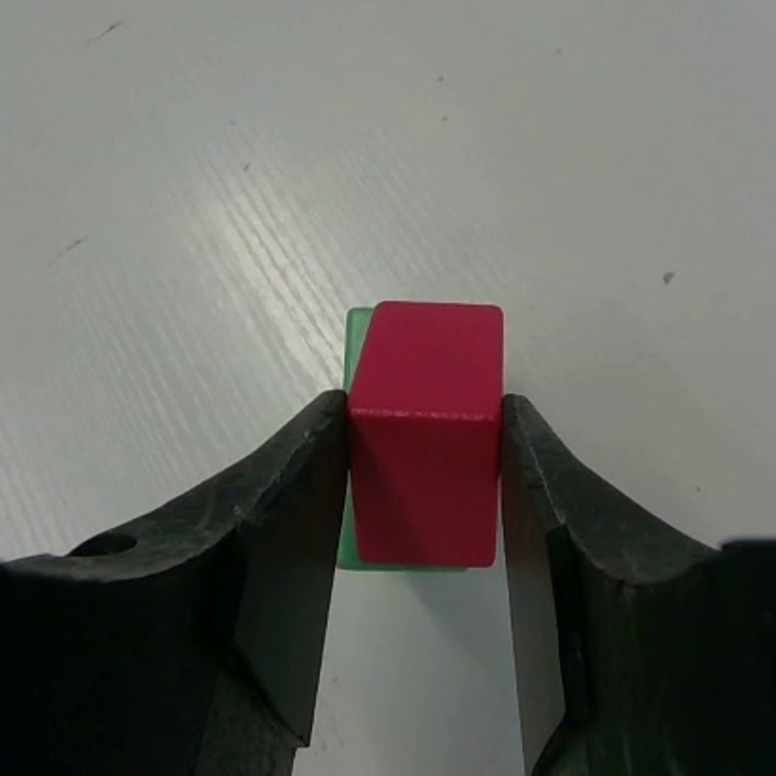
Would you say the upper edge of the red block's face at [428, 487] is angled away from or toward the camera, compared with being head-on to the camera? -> toward
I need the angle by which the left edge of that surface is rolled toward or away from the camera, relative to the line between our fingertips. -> 2° away
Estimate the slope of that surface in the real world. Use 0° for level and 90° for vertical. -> 45°
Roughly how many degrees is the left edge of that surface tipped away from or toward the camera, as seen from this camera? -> 5° away
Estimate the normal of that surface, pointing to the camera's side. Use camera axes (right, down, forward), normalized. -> [-0.11, 0.60, -0.79]
